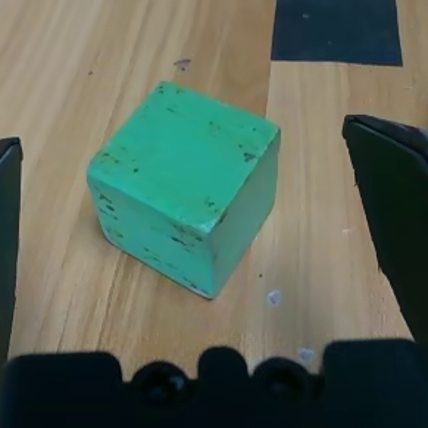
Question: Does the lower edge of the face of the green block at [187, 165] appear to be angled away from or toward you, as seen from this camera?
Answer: Toward.

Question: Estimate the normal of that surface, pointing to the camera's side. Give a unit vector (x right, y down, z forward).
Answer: x=-0.01, y=-0.55, z=-0.84

